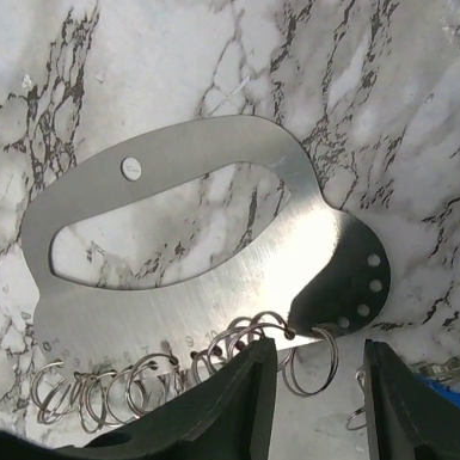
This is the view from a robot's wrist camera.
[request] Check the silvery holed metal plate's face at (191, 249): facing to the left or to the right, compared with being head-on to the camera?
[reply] Left.
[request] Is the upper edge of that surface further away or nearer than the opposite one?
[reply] Nearer.
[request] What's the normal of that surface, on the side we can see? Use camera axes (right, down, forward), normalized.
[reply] [-0.44, 0.22, -0.87]
